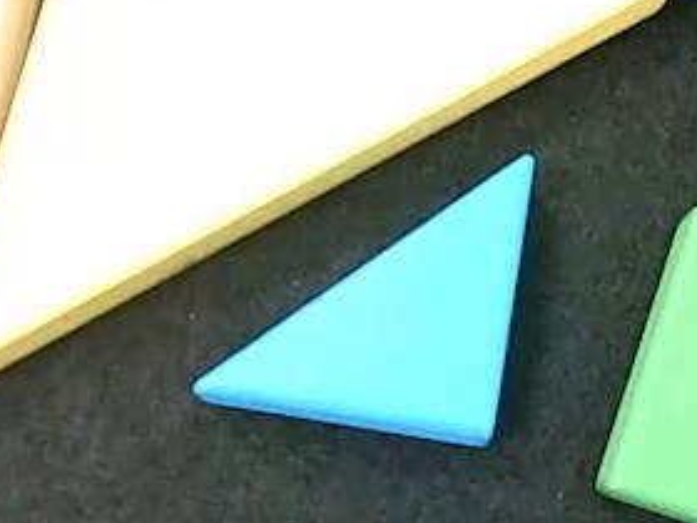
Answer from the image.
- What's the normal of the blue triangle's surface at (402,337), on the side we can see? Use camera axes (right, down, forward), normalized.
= [-0.08, -0.28, -0.96]
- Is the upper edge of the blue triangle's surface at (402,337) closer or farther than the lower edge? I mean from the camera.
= farther
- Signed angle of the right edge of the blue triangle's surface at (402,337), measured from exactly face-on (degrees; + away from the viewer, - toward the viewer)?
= -2
